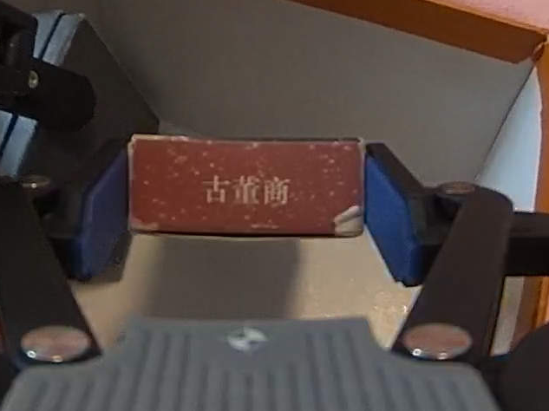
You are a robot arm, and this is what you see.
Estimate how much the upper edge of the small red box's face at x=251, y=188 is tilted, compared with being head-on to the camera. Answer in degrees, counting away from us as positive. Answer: -2
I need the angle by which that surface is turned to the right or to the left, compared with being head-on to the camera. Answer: 0°
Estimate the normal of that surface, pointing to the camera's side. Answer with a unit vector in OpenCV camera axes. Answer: (0.03, 0.06, -1.00)
